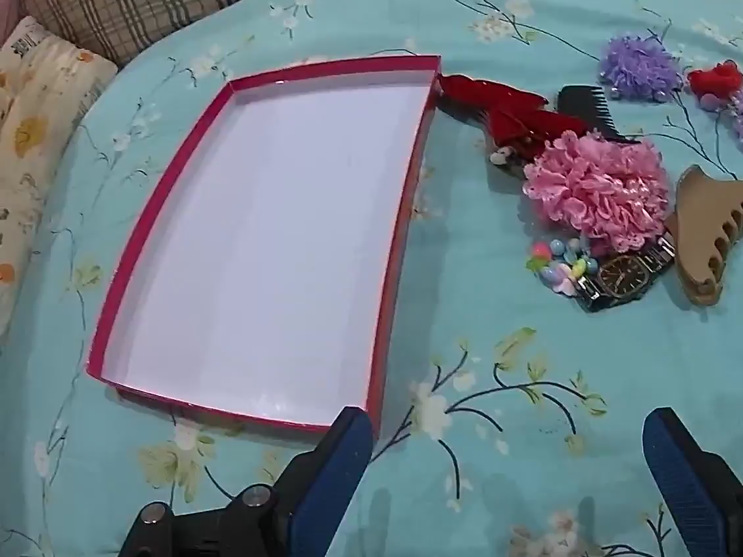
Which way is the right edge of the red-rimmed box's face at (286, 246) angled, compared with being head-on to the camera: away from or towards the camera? Towards the camera
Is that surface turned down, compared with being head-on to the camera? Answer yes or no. No
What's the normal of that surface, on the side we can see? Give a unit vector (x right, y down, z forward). [-0.23, -0.50, -0.83]
